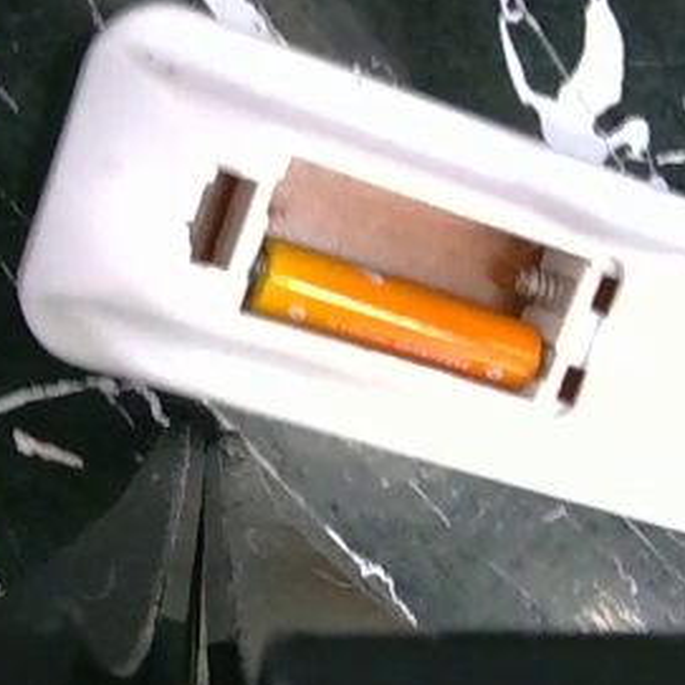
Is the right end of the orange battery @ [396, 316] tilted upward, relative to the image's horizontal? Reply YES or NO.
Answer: NO
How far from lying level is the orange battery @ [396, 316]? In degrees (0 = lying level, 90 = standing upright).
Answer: 2 degrees
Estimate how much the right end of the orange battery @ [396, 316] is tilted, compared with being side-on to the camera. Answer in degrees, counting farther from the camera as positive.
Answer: 25
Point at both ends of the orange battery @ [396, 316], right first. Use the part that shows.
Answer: [544, 365] and [254, 270]
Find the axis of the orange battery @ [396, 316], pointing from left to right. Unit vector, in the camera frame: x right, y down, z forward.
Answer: x=0.88, y=0.28, z=0.38
